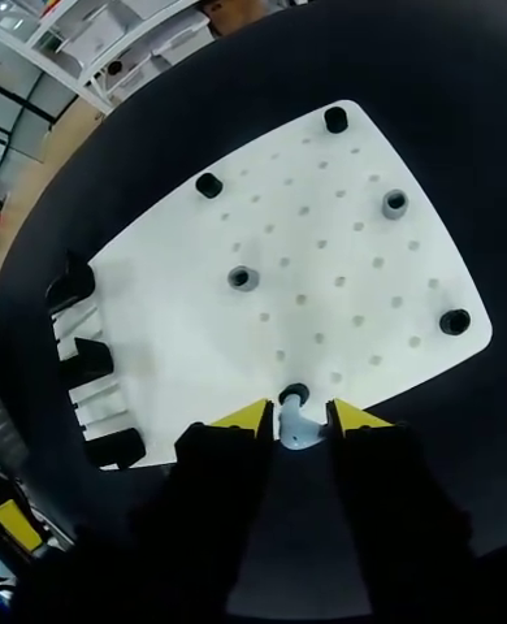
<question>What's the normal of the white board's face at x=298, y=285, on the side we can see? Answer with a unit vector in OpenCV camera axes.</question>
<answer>(-0.37, -0.04, -0.93)</answer>
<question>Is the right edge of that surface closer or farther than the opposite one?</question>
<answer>Closer</answer>
